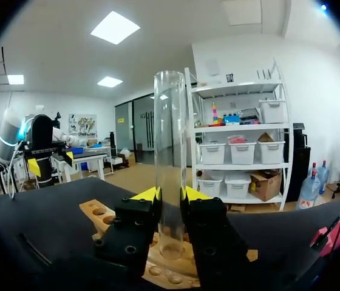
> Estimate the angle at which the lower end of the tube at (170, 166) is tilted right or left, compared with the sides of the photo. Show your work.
Ends: lower (174, 259); upper (168, 71)
Result: 2° right
